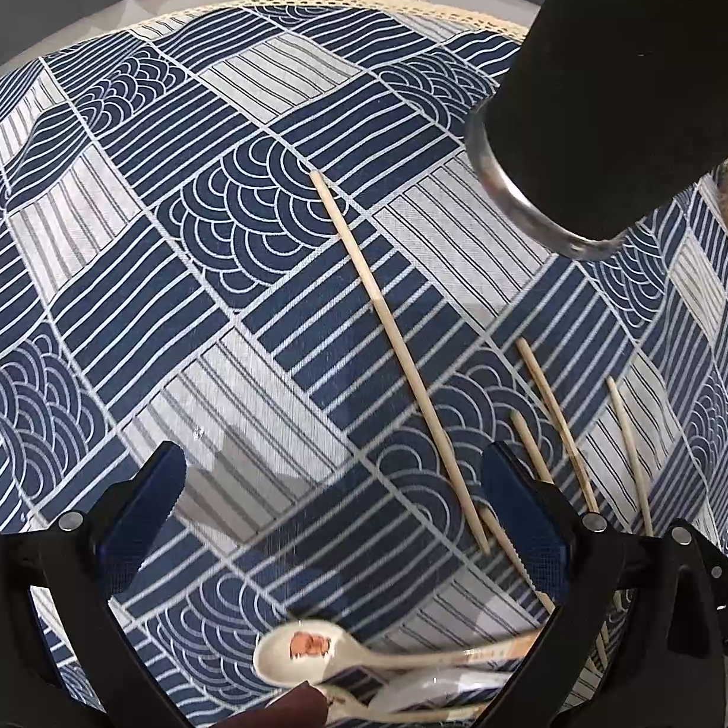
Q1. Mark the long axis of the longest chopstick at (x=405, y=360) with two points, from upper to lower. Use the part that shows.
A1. (x=312, y=170) and (x=485, y=554)

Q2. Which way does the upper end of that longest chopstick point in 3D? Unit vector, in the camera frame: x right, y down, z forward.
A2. (-0.41, -0.91, 0.03)

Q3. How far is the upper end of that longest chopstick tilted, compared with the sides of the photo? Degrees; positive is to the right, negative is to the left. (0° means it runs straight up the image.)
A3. -24

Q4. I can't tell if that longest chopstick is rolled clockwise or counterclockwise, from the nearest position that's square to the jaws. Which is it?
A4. CCW

